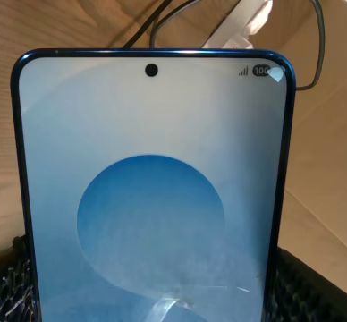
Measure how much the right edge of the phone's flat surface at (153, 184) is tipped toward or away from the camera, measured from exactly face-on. 0 degrees
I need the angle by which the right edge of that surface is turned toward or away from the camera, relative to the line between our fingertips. 0 degrees
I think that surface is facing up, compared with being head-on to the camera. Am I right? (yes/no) no
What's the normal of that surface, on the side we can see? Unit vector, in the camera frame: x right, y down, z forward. x=0.07, y=0.22, z=-0.97
